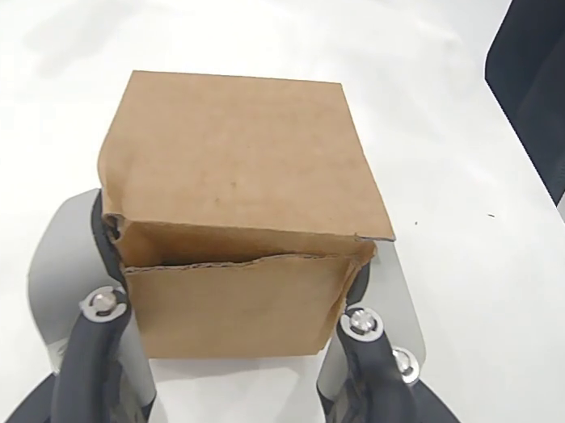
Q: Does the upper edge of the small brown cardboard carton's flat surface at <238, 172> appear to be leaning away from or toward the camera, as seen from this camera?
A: away
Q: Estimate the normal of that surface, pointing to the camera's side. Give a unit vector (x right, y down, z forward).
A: [0.15, -0.68, -0.72]
